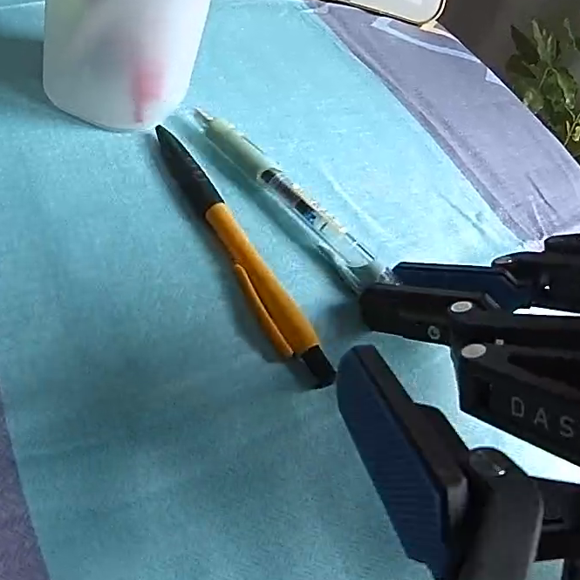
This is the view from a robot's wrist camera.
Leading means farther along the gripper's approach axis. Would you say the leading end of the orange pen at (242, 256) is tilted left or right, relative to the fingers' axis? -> Left
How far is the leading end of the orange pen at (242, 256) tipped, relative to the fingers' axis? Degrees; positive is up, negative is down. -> 37
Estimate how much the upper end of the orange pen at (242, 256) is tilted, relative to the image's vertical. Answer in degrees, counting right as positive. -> -33
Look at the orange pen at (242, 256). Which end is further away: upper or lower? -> The upper end
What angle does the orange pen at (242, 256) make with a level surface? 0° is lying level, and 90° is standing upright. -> 0 degrees
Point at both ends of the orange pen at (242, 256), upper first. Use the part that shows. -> (157, 126) and (324, 386)
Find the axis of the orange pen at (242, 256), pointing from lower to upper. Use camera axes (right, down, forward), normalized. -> [-0.52, -0.79, 0.33]
